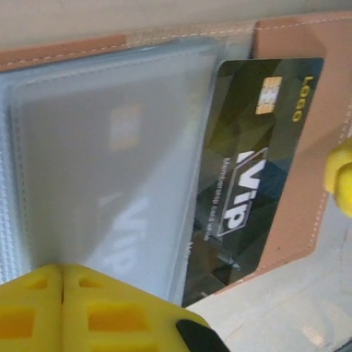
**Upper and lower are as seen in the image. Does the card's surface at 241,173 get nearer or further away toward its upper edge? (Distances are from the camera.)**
Nearer.

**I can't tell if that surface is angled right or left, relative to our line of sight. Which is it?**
Right.

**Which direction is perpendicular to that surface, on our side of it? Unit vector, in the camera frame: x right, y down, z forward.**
[0.69, 0.41, -0.60]

